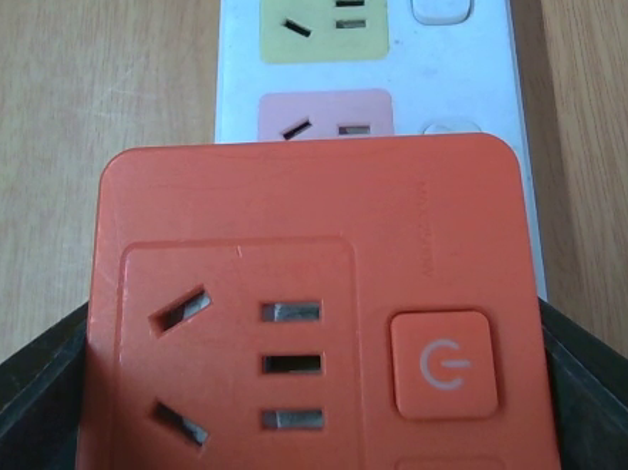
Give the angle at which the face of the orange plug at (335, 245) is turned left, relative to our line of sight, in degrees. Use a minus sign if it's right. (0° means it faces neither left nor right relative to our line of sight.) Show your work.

Normal (right, down, forward): (-0.06, -0.12, -0.99)
Result: 1

